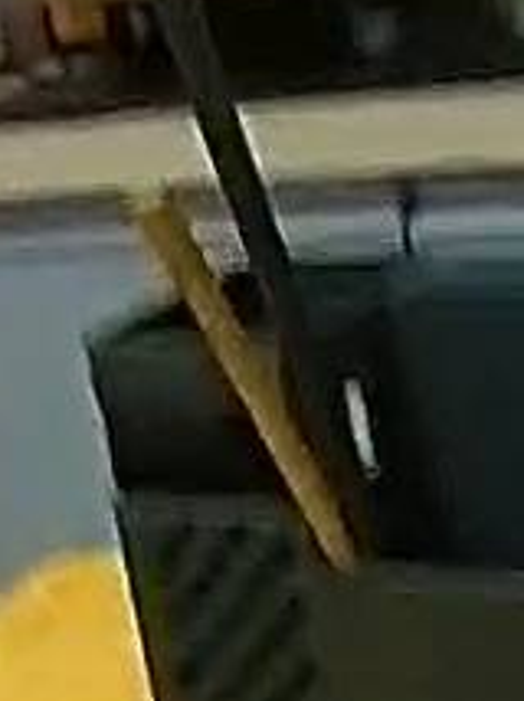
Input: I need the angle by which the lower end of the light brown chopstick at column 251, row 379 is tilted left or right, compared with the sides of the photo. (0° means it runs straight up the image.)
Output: 29° right
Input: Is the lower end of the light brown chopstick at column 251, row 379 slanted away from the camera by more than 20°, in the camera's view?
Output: yes
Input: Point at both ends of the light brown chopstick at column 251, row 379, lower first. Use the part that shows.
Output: column 355, row 566 and column 147, row 192
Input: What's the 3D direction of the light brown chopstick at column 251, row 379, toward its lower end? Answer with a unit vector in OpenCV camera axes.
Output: x=0.43, y=0.78, z=0.46
